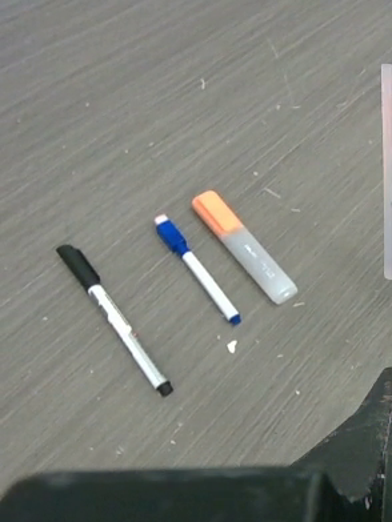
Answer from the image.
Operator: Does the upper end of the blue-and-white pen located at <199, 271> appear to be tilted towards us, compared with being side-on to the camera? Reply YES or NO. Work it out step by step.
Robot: Ends: upper <156, 217>; lower <239, 322>
Axis, lower to upper (right, down, forward): (-0.53, -0.74, 0.41)
Result: NO
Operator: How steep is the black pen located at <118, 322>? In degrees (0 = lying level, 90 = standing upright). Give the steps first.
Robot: Ends: lower <167, 394>; upper <64, 244>
Axis, upper to lower (right, down, forward): (0.50, 0.75, -0.44)
Up: (-0.06, -0.49, -0.87)
Result: 1 degree
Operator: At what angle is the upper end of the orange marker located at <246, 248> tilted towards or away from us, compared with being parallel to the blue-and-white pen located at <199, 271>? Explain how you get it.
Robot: Ends: upper <199, 194>; lower <289, 298>
Axis, lower to upper (right, down, forward): (-0.57, -0.72, 0.39)
Other ends: upper <156, 217>; lower <239, 322>
Other axis, lower to upper: (-0.53, -0.74, 0.41)
Result: 1 degree towards us
